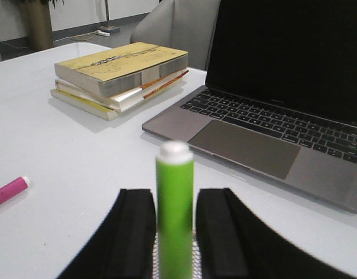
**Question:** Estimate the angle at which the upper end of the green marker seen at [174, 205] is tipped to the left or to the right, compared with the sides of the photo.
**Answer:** 1 deg left.

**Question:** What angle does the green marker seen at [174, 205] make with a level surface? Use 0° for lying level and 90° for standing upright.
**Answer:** 73 deg.

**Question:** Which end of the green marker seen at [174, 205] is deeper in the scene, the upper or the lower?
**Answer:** Lower.

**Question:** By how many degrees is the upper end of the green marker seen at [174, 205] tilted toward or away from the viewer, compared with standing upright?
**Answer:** 17 deg away.

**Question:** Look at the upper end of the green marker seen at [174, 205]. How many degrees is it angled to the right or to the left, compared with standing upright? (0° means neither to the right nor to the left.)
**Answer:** 2 deg left.

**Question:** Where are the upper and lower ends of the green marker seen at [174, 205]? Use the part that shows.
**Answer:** [173, 141] and [176, 278]

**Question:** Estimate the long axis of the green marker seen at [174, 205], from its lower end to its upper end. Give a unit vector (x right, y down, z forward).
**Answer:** x=-0.02, y=-0.95, z=-0.30

